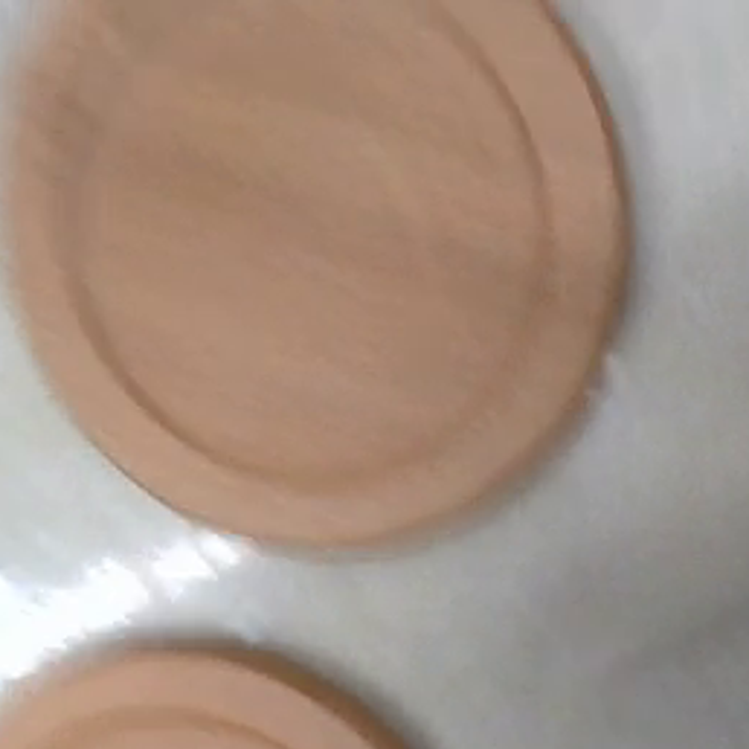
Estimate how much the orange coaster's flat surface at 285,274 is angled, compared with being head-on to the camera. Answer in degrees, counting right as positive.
-19
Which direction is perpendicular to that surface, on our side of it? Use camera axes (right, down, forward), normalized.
[-0.27, -0.02, -0.96]
